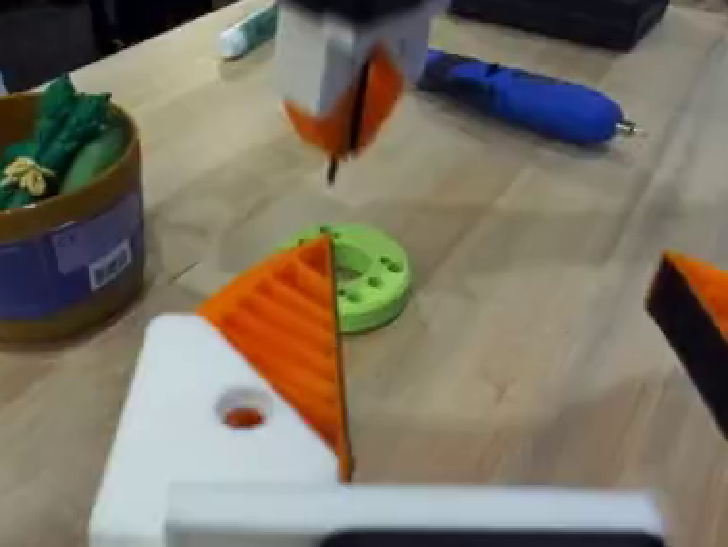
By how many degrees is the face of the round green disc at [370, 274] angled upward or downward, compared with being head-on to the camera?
50° upward
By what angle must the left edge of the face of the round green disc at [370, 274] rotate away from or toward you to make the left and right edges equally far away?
Turn it 4° away from me
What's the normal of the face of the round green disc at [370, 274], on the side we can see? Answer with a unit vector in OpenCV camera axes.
(0.04, -0.77, -0.64)
